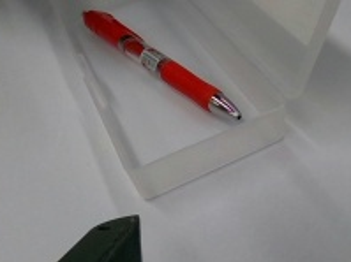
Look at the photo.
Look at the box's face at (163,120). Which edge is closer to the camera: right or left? the right edge
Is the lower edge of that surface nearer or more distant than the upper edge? nearer
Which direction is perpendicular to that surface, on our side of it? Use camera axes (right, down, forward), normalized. x=-0.23, y=-0.71, z=-0.67
